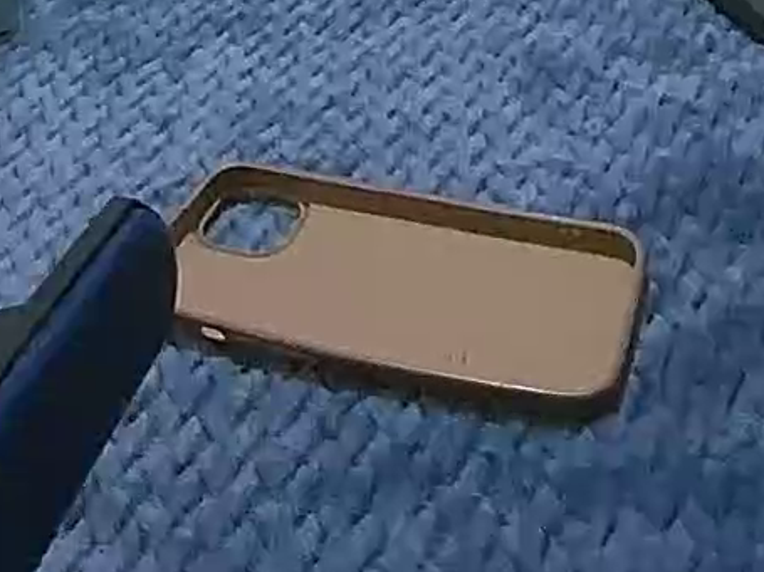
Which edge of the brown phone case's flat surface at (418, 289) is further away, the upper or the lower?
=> the upper edge
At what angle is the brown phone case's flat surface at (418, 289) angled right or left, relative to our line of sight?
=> 5 degrees left
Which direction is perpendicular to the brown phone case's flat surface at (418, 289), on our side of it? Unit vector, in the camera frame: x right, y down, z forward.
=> (-0.08, -0.74, -0.67)
